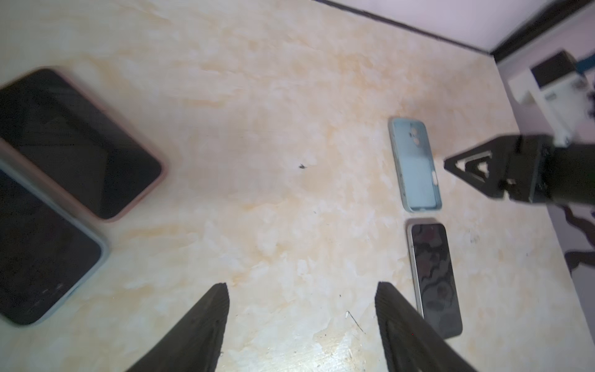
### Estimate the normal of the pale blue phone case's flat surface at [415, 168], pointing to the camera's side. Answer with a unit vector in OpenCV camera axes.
x=0.31, y=-0.22, z=-0.93

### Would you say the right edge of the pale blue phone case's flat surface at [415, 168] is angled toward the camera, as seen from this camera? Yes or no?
no

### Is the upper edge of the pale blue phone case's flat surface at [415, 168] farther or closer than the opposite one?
farther

